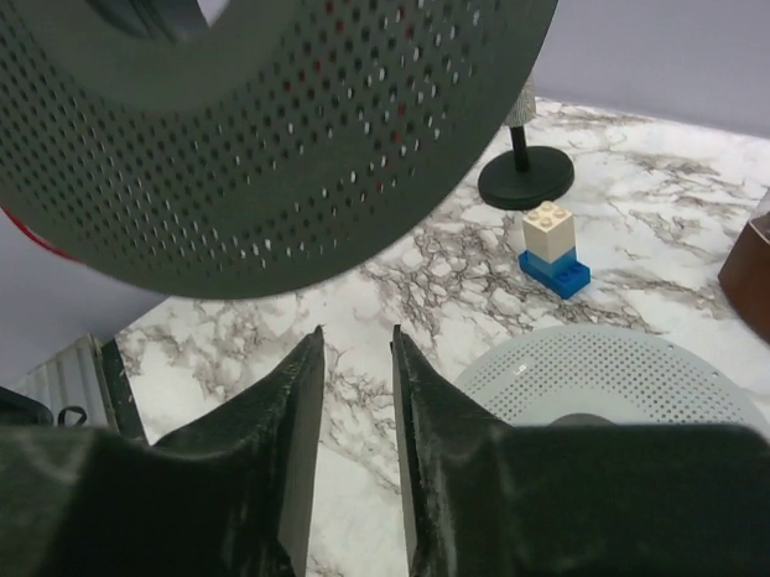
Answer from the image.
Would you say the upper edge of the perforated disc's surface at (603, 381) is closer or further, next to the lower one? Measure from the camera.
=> Further
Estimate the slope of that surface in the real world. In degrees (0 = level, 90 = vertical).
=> 0 degrees
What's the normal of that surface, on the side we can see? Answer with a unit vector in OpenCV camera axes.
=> (-0.31, -0.68, -0.67)
